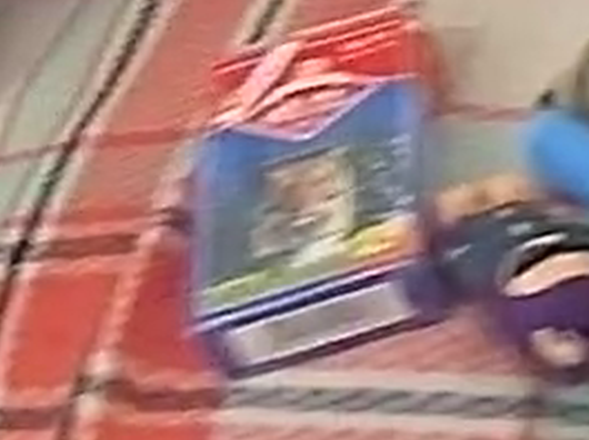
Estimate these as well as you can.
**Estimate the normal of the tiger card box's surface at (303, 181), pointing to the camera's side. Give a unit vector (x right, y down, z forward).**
[-0.38, -0.67, -0.63]

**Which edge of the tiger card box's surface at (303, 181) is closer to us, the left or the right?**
right

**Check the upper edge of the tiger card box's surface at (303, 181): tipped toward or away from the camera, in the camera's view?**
away

